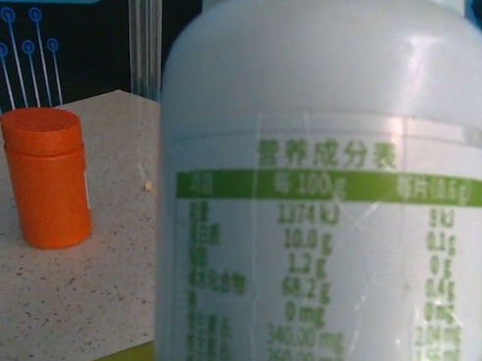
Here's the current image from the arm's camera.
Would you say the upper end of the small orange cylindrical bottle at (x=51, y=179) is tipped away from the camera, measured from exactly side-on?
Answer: no
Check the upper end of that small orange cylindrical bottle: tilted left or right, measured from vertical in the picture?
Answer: left
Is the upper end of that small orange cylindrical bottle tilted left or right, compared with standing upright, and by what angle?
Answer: 1 degree right
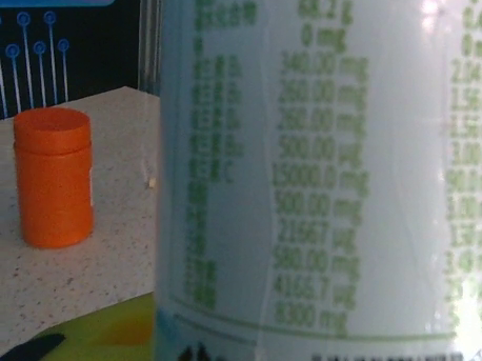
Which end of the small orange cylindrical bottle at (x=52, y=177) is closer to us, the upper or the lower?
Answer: upper
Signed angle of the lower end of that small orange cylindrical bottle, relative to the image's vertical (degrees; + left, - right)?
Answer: -4
